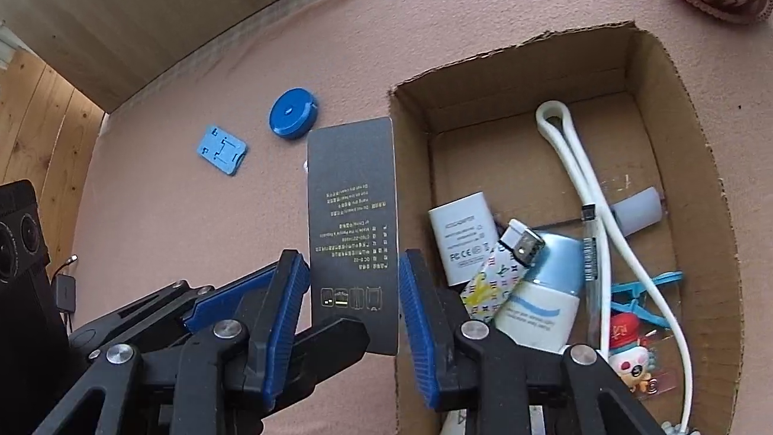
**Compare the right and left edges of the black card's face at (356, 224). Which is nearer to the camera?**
right

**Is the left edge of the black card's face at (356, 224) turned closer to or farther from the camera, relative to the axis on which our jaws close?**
farther

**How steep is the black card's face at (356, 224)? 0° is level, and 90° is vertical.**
12°

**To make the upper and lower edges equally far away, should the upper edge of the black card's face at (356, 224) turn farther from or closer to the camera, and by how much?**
turn it 2° closer to the camera

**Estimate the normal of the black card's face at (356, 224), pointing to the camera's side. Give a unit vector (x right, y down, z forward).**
[-0.36, -0.04, -0.93]

